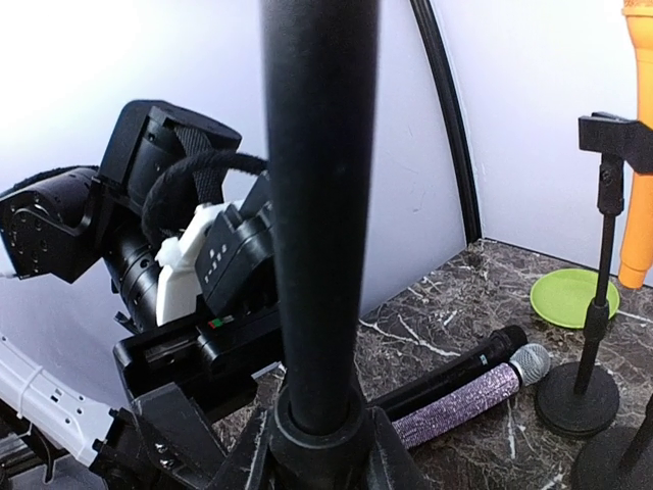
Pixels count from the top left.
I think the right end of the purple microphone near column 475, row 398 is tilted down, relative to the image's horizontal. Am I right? no
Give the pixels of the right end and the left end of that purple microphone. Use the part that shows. column 548, row 352 and column 398, row 436
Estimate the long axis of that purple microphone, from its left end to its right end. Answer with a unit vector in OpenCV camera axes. (0.92, -0.40, 0.05)
